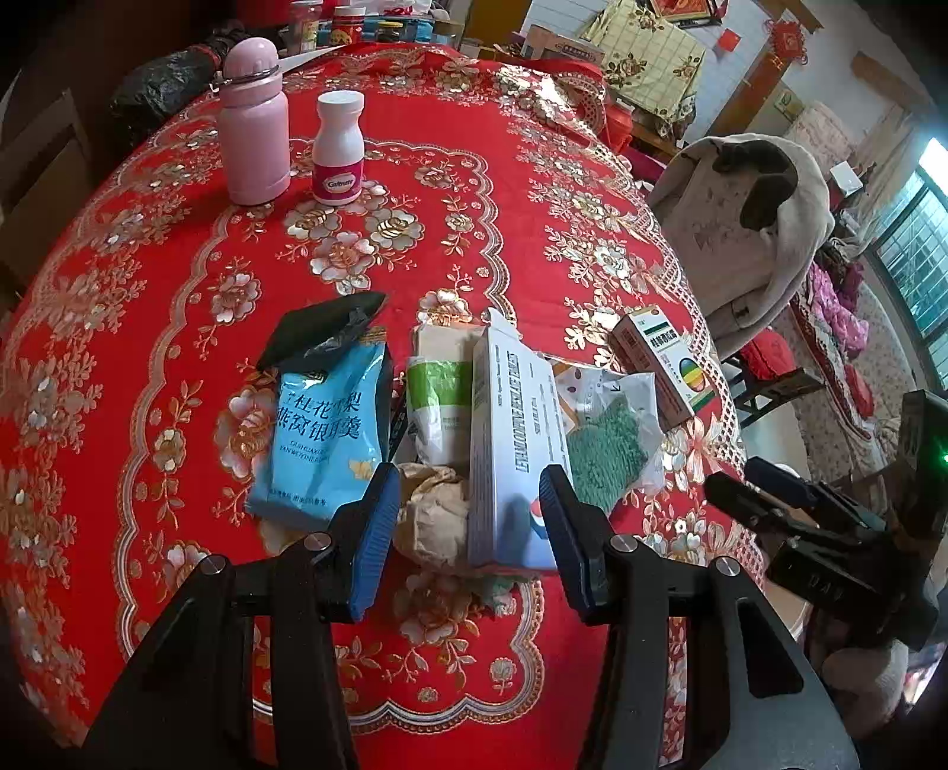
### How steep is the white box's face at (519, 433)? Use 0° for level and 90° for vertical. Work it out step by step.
Normal (right, down, forward): [0.55, -0.49, -0.68]
Up: [0.25, -0.45, -0.86]
Result: 20°

